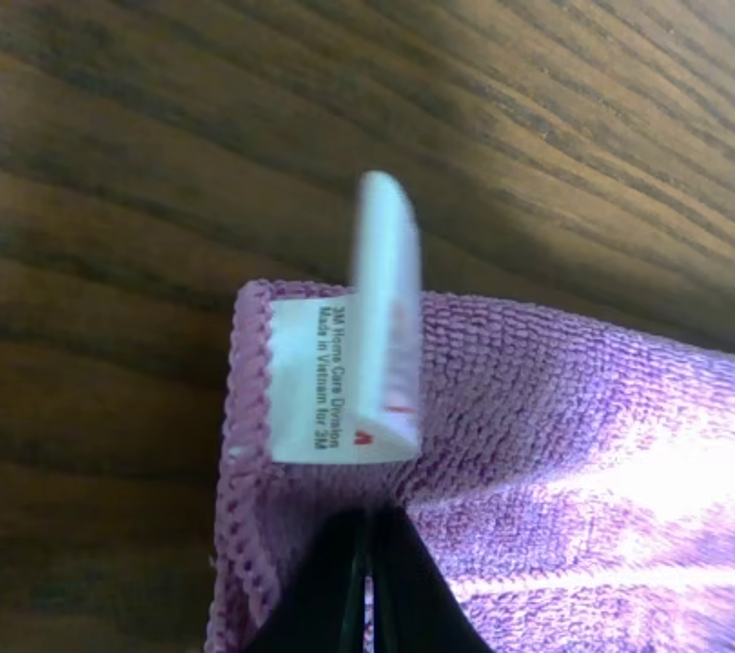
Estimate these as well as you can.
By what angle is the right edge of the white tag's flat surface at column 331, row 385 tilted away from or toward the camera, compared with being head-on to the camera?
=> 6 degrees away from the camera
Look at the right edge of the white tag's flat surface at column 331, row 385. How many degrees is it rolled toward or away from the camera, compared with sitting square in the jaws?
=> 10 degrees away from the camera
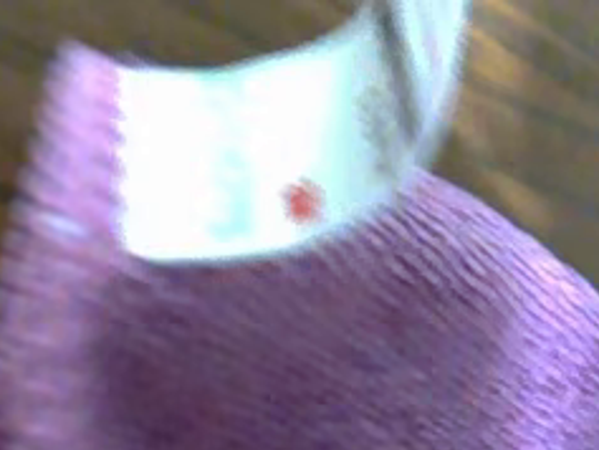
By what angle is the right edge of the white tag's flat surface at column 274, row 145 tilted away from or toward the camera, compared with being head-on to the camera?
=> 28 degrees away from the camera
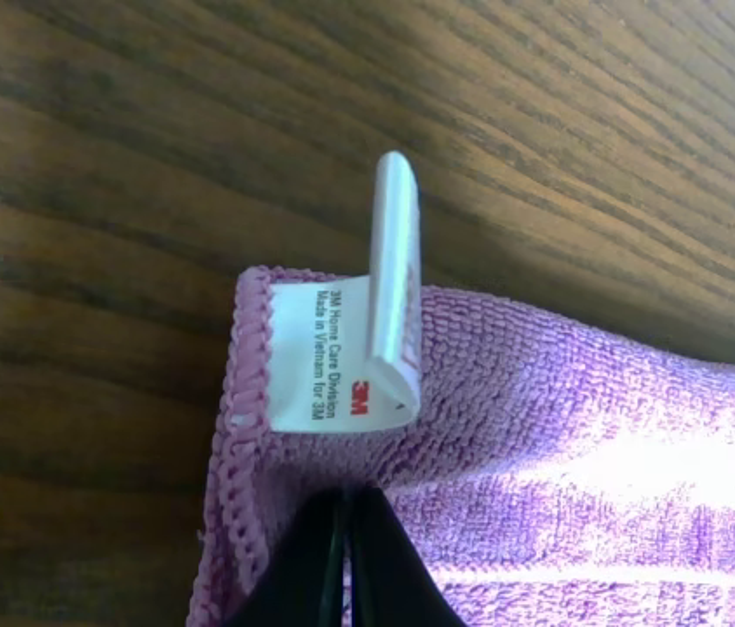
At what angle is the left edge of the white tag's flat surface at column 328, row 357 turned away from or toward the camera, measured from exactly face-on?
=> 1 degree toward the camera
